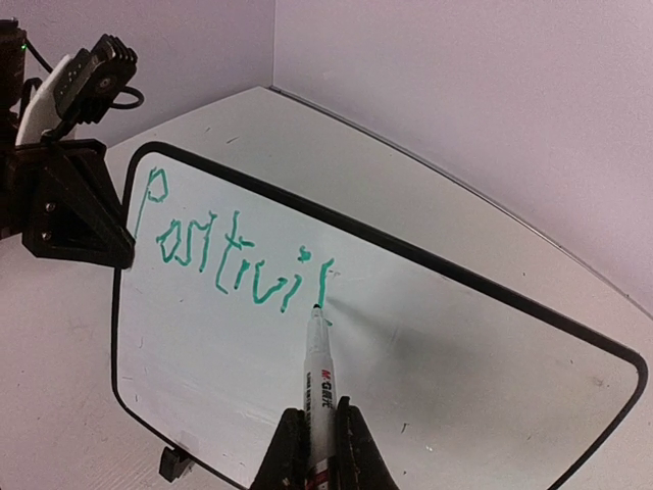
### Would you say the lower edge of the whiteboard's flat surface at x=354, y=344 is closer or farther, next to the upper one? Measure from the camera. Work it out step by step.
Normal (right, down, forward): [-0.31, 0.21, -0.93]
Result: Farther

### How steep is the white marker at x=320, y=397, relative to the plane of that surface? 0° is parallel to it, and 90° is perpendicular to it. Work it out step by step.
Ends: upper x=316, y=304; lower x=323, y=489
Axis, lower to upper (right, down, forward): [-0.04, -0.31, 0.95]
Other normal: [-0.31, 0.21, -0.93]
Result: 69°

